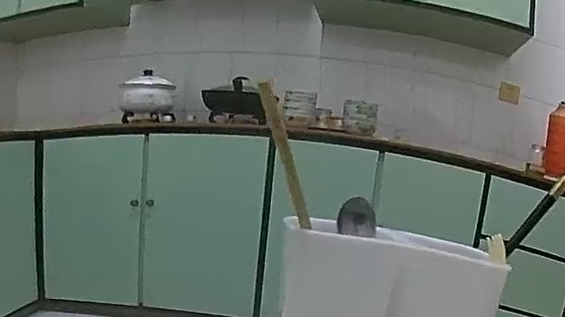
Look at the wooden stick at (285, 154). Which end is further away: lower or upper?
lower
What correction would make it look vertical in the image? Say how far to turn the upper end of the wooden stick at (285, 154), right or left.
turn it right by 16°
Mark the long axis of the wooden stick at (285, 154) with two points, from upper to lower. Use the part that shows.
(263, 80) and (306, 230)
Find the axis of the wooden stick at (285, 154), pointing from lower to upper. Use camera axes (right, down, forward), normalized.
[-0.24, -0.90, -0.37]
